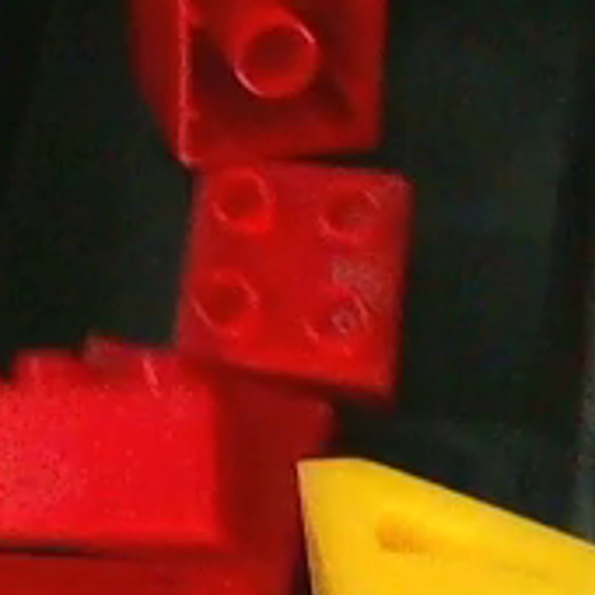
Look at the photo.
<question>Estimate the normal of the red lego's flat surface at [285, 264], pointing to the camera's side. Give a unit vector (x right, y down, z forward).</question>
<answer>(-0.04, -0.11, -0.99)</answer>
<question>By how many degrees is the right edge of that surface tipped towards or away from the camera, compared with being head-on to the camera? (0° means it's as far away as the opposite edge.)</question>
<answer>3 degrees towards.</answer>
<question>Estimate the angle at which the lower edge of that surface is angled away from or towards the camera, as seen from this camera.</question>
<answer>8 degrees towards.</answer>
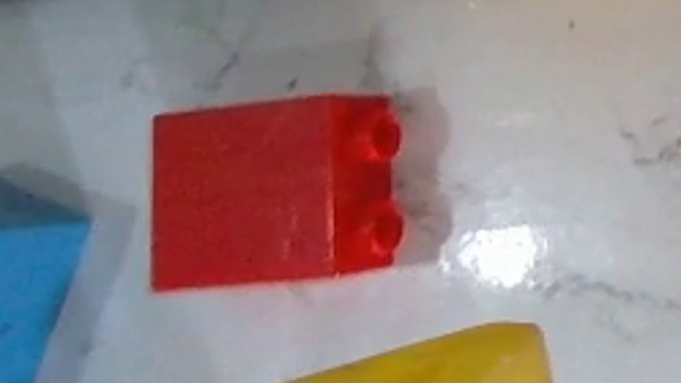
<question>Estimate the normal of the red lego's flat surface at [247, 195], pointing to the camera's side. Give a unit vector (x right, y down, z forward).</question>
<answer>(-0.62, 0.04, -0.78)</answer>
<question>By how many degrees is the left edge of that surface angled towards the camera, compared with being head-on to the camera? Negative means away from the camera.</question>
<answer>-42</answer>
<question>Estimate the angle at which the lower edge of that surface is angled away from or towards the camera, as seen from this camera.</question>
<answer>3 degrees away.</answer>
